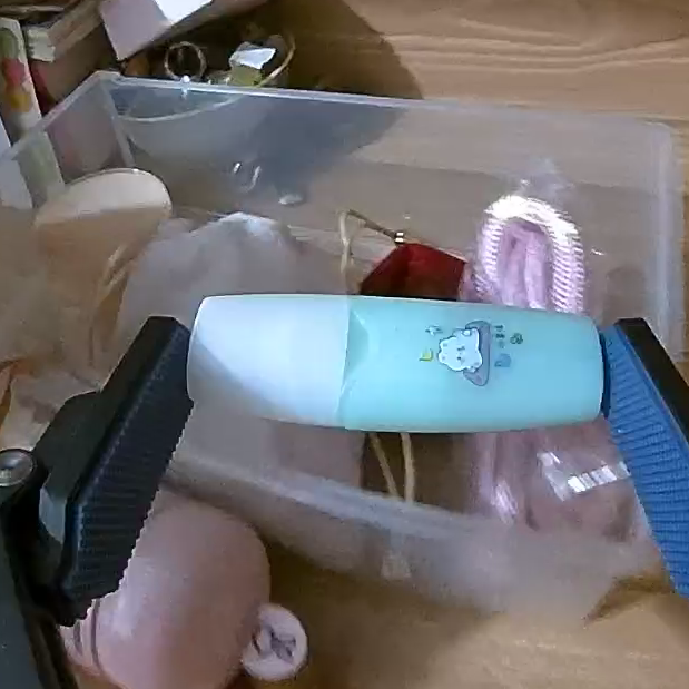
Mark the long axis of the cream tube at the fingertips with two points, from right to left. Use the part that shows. (602, 366) and (189, 352)
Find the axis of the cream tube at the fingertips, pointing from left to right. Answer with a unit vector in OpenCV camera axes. (1.00, 0.04, -0.08)
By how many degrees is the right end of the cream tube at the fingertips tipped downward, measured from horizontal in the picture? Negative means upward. 2
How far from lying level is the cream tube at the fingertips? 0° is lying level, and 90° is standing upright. 6 deg
